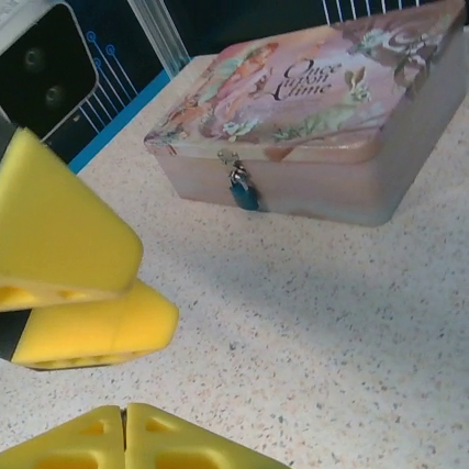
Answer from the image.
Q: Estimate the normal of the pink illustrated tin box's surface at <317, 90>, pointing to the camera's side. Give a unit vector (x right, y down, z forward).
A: (-0.36, -0.67, -0.65)
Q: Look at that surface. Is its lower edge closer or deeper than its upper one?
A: closer
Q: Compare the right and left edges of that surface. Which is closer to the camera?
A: right
